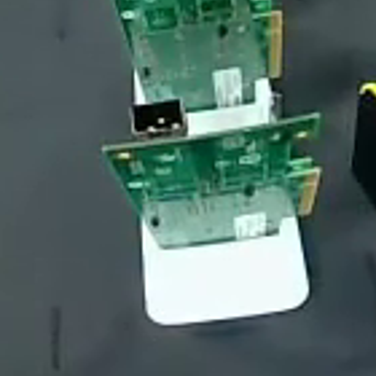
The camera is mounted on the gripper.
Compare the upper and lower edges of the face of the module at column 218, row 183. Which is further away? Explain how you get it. Normal (right, down, forward): [0.09, 0.92, -0.39]
Result: the lower edge
